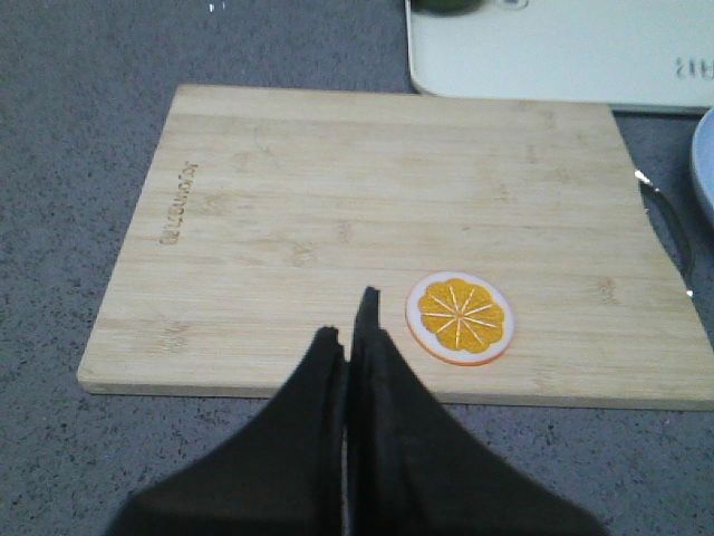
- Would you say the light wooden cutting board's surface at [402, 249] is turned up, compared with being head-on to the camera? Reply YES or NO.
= YES
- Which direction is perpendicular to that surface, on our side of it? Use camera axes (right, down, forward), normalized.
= x=0.04, y=-0.60, z=-0.80
